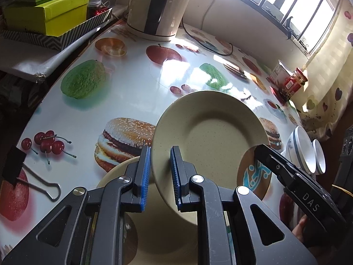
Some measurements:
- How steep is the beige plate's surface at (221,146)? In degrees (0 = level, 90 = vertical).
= 12°
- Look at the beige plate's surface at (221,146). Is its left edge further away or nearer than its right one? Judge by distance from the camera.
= nearer
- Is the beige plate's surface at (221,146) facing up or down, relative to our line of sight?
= up
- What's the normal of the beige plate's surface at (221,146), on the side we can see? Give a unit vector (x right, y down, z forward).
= [0.29, -0.28, -0.92]
